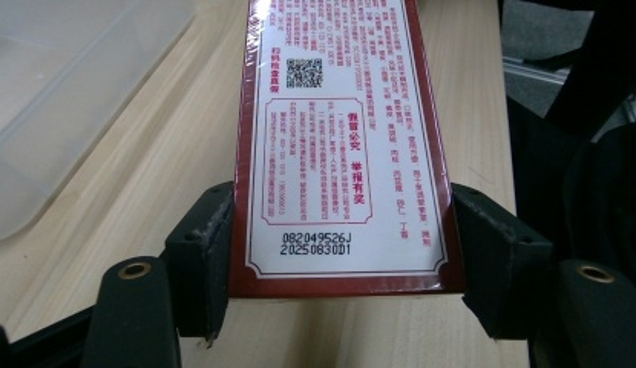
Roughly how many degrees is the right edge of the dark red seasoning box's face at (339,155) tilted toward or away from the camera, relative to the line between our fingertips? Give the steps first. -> Normal (right, down, forward): (0.02, -0.34, -0.94)
Line between the fingertips: (1.00, 0.00, 0.02)
Result: 0°.
